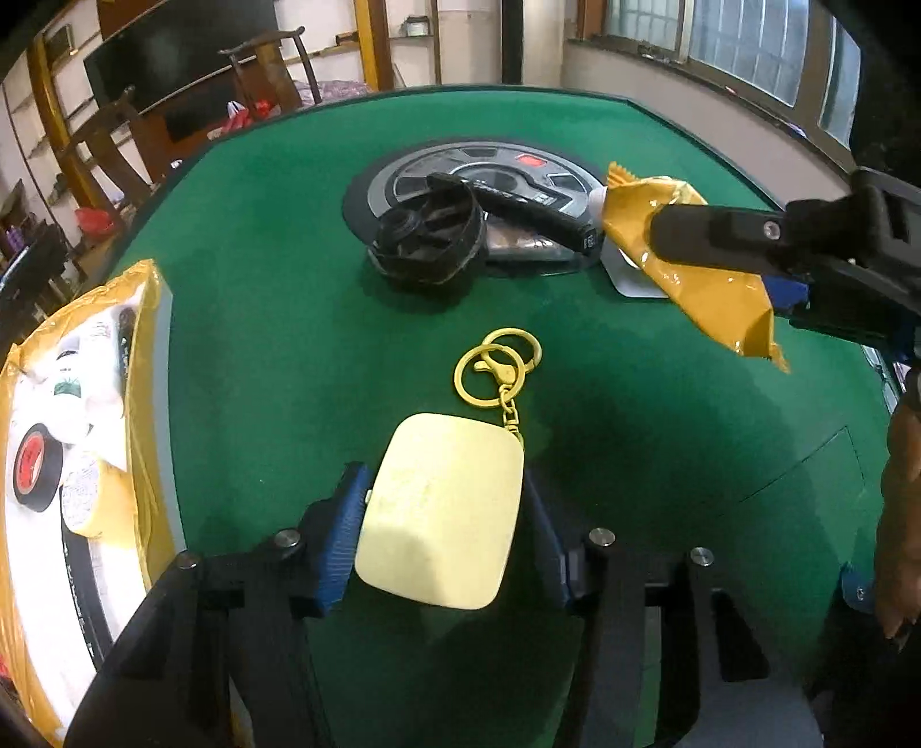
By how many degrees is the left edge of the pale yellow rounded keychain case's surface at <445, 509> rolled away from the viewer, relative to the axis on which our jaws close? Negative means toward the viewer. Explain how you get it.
Normal (right, down, forward): x=0.03, y=-0.61, z=-0.79
Line between the fingertips: x=1.00, y=0.01, z=0.07
Result: 1
